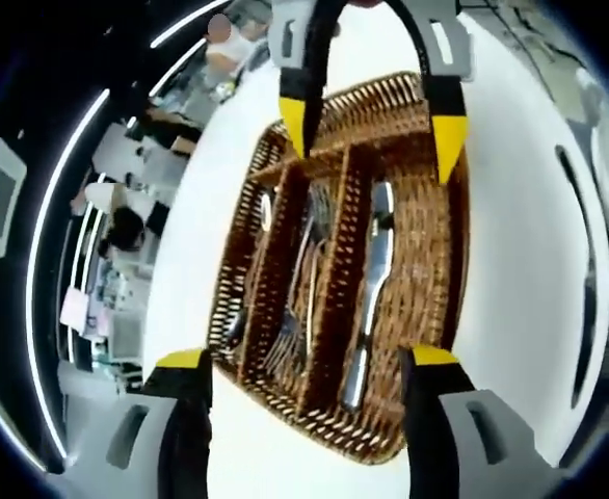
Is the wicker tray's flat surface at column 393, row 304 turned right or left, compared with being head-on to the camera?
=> left
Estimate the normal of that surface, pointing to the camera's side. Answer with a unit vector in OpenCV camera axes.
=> x=-0.58, y=-0.24, z=-0.78
